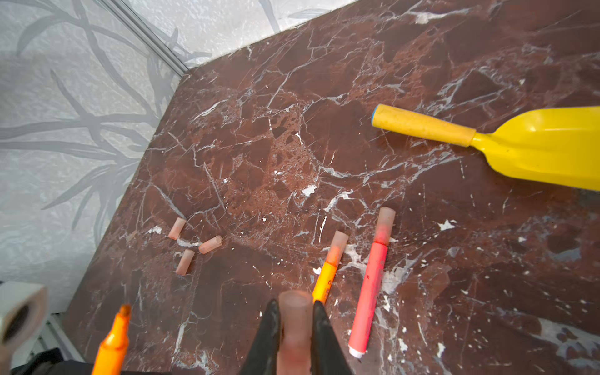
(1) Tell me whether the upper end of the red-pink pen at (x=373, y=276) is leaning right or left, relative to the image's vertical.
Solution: right
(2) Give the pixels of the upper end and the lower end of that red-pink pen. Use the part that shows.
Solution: (x=388, y=207) and (x=355, y=357)
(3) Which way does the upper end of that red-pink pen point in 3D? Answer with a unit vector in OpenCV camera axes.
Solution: [0.32, -0.91, 0.27]
